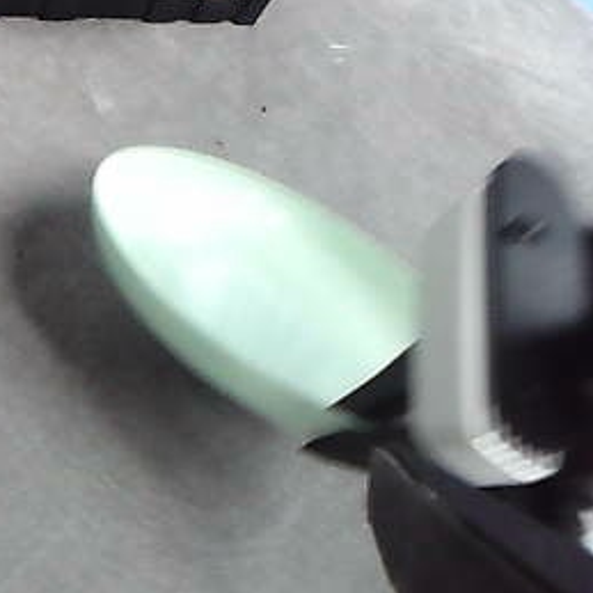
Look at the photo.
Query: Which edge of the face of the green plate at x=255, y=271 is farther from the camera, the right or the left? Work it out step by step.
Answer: Normal (right, down, forward): (0.46, -0.62, -0.63)
Result: Right.
